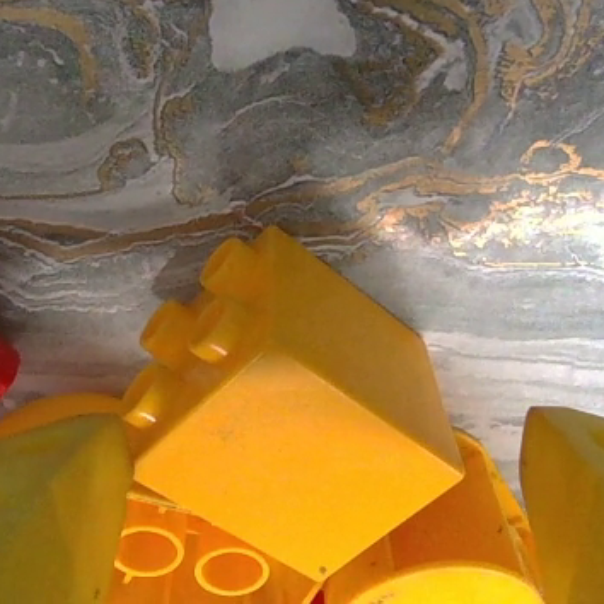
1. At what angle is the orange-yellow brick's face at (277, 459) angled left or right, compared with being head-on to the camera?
1 degree right
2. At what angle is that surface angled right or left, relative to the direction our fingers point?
3 degrees right
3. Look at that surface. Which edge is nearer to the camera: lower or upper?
Upper
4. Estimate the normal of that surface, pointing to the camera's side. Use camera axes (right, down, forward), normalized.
[0.04, 0.55, -0.83]
